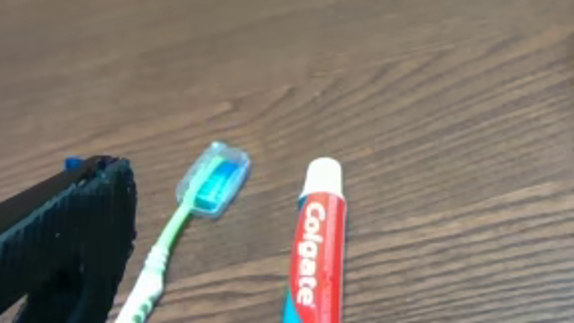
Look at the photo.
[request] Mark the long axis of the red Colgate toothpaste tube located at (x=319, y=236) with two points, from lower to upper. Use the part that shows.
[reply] (x=312, y=322) and (x=326, y=158)
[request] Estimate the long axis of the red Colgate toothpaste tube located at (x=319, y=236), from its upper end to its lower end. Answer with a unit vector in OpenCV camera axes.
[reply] x=-0.09, y=0.79, z=-0.61
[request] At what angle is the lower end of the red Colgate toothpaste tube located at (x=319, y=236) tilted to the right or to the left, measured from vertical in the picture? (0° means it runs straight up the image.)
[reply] Left by 5°.
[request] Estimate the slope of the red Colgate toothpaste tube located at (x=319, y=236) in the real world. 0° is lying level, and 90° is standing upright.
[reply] 7°.
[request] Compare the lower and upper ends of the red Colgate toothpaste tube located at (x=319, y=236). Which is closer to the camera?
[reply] Lower.
